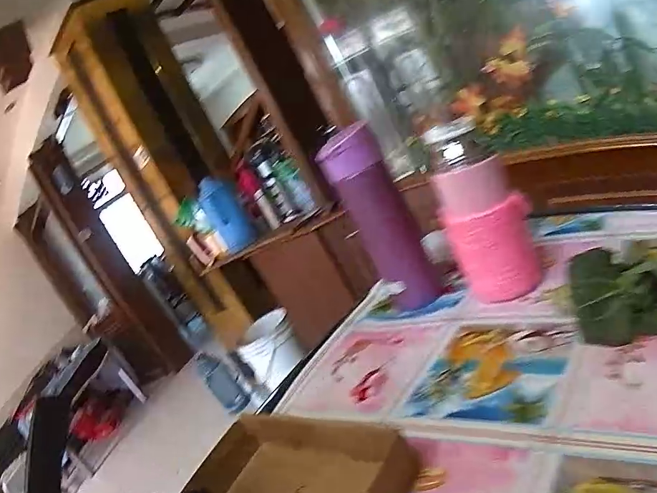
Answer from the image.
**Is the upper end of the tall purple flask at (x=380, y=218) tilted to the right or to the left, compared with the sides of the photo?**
Left

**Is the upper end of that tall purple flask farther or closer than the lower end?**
Closer

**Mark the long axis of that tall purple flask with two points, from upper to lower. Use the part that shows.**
(x=332, y=134) and (x=428, y=303)

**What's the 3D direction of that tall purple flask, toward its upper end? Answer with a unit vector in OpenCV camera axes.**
[-0.52, -0.83, -0.19]

